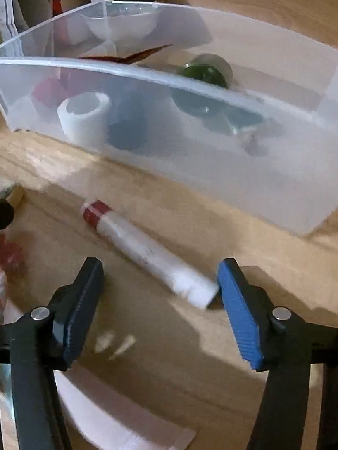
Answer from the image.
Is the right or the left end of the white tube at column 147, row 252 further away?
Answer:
the left end
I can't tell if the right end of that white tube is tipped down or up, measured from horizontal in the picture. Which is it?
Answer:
down
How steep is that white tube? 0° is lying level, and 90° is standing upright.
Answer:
2 degrees
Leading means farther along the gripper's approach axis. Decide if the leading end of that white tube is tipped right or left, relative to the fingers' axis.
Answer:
left
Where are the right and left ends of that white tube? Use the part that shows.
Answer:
column 212, row 299 and column 84, row 203
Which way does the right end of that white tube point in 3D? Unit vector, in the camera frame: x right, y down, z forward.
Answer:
(0.79, 0.54, -0.31)
